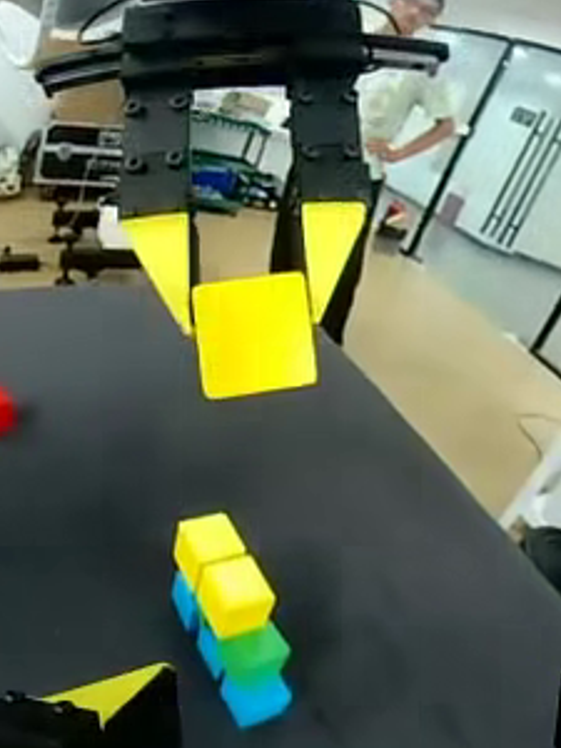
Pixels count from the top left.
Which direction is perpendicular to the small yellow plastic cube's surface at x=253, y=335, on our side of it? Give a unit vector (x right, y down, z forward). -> (0.09, 0.01, -1.00)
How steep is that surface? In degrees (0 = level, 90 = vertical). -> 59 deg
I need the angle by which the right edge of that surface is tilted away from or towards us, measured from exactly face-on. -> 2 deg away from us
